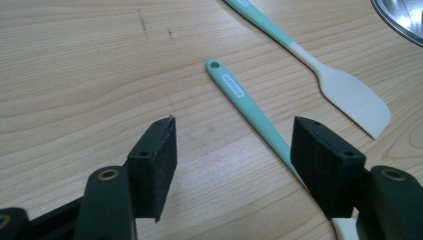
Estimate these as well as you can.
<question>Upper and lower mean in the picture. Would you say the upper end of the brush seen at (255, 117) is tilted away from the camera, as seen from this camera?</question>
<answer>Yes</answer>
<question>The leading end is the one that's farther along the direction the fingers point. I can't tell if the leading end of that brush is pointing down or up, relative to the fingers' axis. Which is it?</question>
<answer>Up</answer>
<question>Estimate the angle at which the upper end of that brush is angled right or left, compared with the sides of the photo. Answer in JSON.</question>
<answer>{"direction": "left", "degrees": 39}</answer>
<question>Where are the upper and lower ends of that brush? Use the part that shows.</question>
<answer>(208, 58) and (306, 181)</answer>
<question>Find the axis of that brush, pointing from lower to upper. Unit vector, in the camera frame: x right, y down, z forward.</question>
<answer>(-0.56, -0.78, 0.28)</answer>
